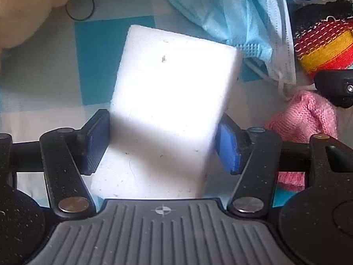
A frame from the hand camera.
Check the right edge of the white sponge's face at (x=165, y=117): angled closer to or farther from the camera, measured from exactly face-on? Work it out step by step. Normal (right, down, forward): [-0.29, 0.14, -0.94]
Result: closer
